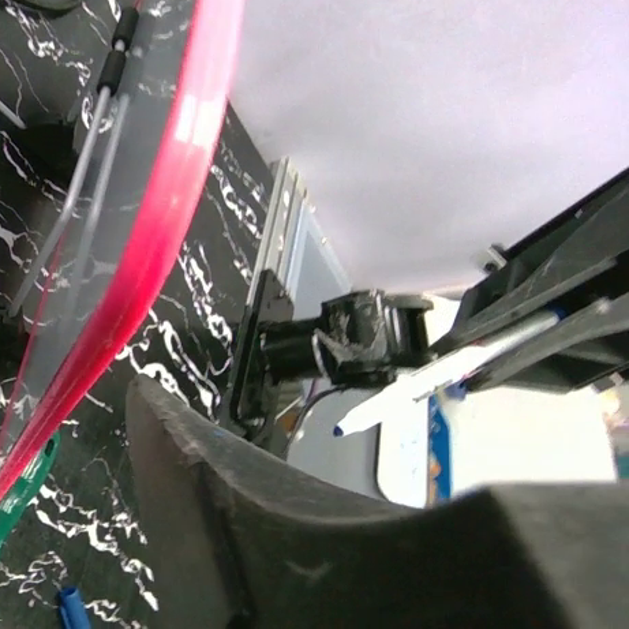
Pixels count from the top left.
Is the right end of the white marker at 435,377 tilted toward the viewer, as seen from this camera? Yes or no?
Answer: no
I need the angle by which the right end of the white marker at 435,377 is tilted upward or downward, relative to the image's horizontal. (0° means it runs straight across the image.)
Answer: up by 28 degrees
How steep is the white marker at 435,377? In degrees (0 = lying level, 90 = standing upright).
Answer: 31 degrees
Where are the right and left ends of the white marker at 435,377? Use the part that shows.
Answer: 555,314 and 332,431
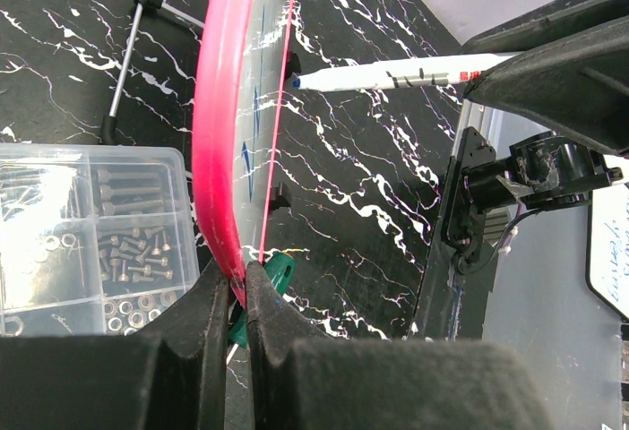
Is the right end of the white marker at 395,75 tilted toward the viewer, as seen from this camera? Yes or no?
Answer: no
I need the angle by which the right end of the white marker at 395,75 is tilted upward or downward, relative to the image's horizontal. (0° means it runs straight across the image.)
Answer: up by 6 degrees
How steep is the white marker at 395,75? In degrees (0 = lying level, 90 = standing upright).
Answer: 27 degrees
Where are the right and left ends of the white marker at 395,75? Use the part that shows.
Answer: 517,63 and 293,84
